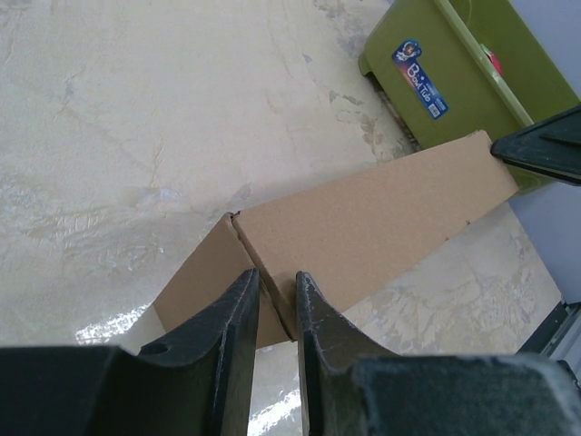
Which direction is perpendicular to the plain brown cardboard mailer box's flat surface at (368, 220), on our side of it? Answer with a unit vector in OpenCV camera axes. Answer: [0.45, -0.42, -0.79]
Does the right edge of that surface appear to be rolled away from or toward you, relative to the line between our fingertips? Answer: away
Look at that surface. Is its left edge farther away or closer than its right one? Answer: closer
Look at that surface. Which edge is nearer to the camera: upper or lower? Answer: lower
